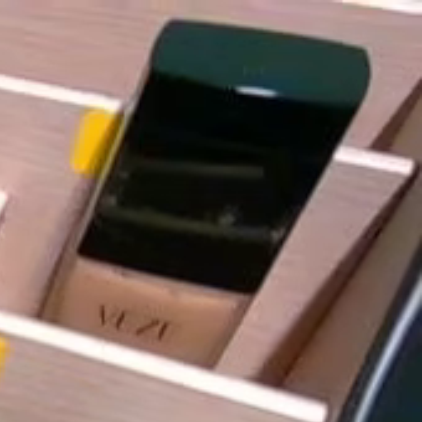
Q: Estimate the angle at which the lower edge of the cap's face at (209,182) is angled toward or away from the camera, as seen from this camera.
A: Away by 26 degrees.
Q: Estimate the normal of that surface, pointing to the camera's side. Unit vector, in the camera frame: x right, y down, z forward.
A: x=-0.03, y=0.45, z=-0.89
